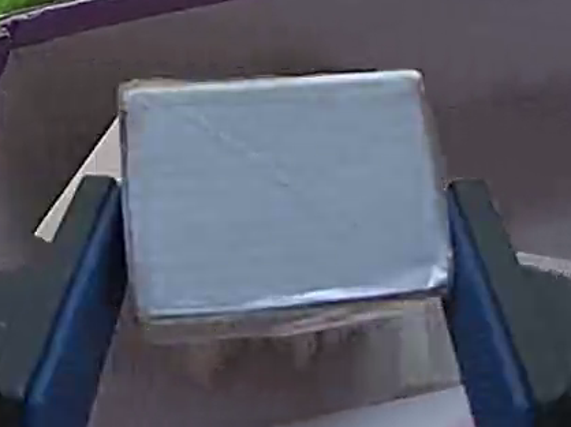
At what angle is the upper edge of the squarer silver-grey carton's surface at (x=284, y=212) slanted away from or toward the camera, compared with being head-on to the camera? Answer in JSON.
{"direction": "away", "degrees": 14}

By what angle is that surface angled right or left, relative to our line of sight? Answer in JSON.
{"direction": "right", "degrees": 2}

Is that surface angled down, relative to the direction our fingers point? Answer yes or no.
no

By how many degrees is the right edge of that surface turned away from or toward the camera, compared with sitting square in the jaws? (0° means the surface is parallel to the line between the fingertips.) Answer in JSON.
{"direction": "away", "degrees": 2}

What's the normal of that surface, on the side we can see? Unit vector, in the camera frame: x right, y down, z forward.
(0.03, -0.24, -0.97)

